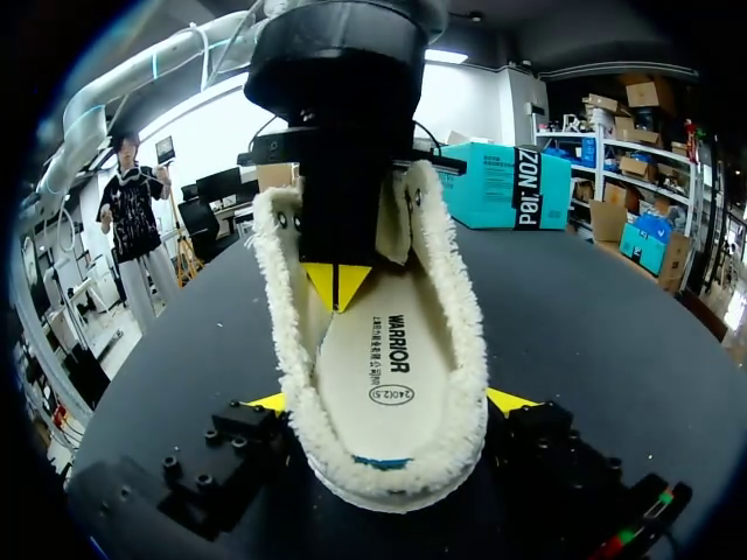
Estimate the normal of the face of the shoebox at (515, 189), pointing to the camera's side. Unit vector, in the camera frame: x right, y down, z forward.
[0.03, 0.46, -0.89]
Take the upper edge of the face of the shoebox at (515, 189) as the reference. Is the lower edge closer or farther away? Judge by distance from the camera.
farther away
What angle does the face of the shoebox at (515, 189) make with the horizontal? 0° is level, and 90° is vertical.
88 degrees
